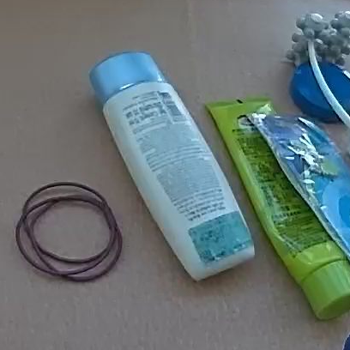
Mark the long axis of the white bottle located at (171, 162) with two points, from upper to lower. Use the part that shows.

(115, 54) and (225, 272)

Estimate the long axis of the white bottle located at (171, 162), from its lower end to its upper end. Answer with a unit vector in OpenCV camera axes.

(-0.41, -0.81, 0.43)

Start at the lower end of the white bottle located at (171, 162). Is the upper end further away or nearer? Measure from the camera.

further away

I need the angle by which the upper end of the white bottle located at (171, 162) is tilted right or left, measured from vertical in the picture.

left by 27 deg

